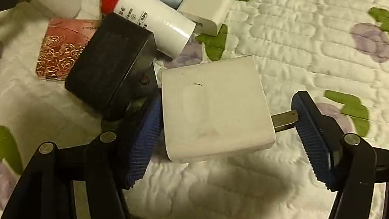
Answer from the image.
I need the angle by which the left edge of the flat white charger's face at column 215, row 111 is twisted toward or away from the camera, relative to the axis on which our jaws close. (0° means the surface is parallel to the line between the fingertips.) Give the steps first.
Normal (right, down, forward): x=-0.16, y=-0.29, z=-0.94
Line between the fingertips: x=0.99, y=0.03, z=-0.15
Result: 1 degree away from the camera.
